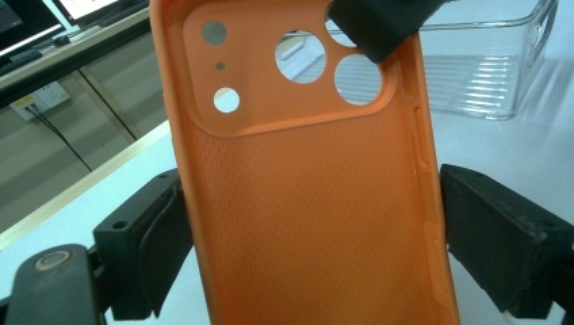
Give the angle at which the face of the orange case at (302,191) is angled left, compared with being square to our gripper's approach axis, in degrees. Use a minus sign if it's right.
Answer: -8
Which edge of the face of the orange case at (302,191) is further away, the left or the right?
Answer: right
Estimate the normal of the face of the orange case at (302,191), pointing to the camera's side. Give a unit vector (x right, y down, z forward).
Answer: [0.14, 0.03, -0.99]
